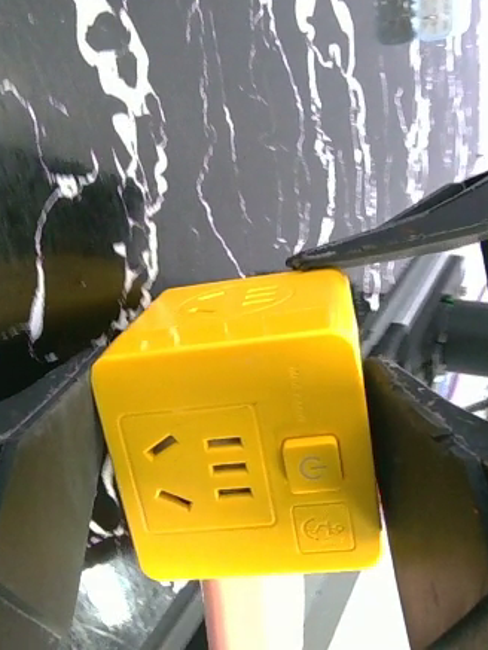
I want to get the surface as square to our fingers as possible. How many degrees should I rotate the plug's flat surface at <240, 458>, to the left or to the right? turn it 8° to the right
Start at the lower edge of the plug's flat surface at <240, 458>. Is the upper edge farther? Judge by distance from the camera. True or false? false
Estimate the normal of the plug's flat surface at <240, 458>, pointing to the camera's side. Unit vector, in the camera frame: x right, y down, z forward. x=-0.12, y=0.27, z=-0.95
